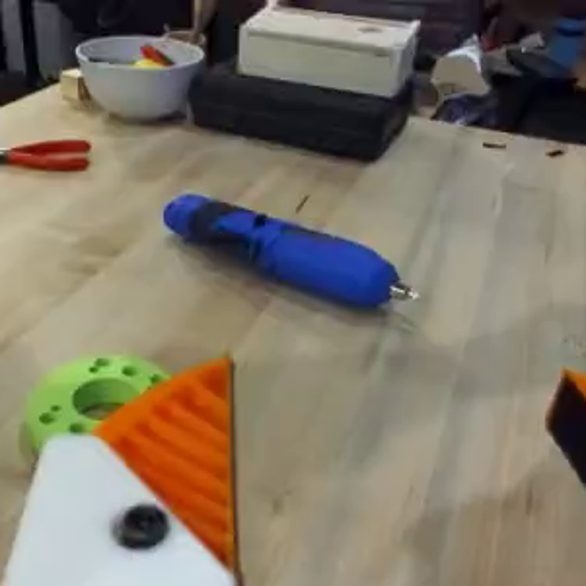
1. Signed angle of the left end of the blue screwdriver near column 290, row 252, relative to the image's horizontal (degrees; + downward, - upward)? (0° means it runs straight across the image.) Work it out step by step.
Ends: left column 166, row 203; right column 415, row 301
Result: -21
